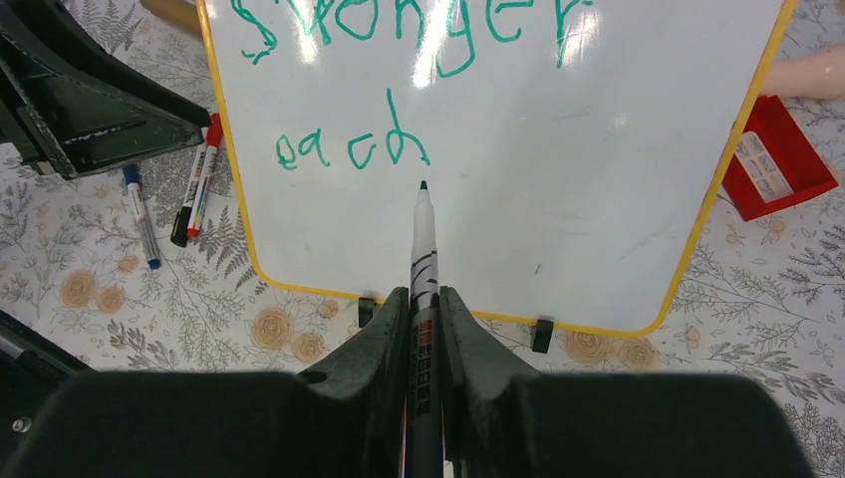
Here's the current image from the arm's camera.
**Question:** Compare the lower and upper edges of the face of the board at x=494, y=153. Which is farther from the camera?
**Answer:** Lower.

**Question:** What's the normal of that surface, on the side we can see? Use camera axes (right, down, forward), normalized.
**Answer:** [-0.22, 0.49, -0.84]

